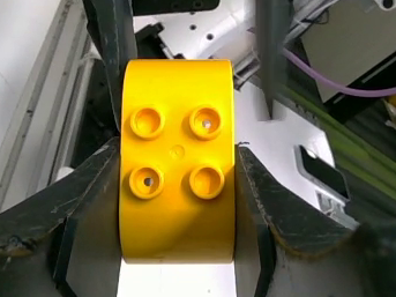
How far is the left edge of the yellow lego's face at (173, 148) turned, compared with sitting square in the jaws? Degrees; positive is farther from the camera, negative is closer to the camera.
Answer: 3
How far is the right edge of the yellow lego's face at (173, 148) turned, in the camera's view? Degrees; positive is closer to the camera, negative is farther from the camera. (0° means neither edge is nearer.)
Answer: 6
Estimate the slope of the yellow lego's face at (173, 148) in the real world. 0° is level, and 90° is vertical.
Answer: 52°
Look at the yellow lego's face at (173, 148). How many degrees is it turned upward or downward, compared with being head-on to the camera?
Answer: up by 9°
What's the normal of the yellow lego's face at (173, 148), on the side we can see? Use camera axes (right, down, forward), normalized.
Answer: x=-0.05, y=-0.16, z=-0.99
